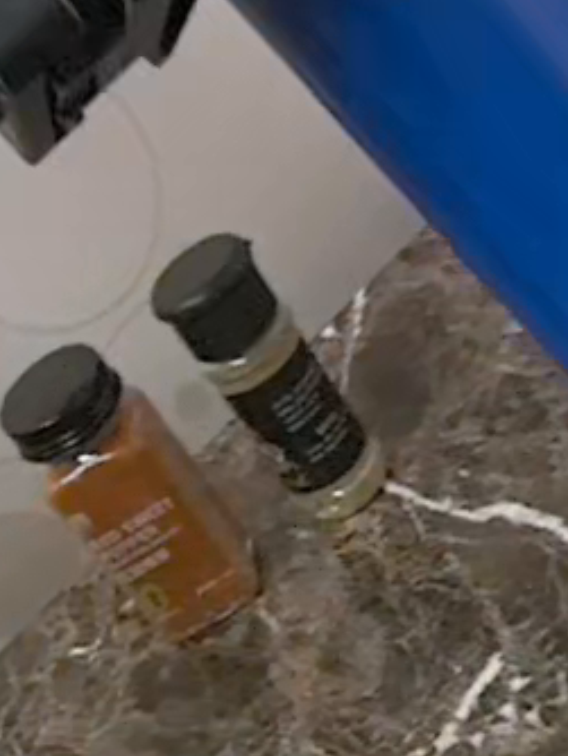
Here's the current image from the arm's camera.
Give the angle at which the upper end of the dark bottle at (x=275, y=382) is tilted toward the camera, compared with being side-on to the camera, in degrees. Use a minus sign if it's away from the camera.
27
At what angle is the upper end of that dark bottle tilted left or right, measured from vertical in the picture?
Left by 36°.
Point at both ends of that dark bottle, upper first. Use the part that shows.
(x=180, y=252) and (x=365, y=507)
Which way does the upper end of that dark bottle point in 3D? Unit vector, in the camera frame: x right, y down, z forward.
x=-0.54, y=-0.71, z=-0.45
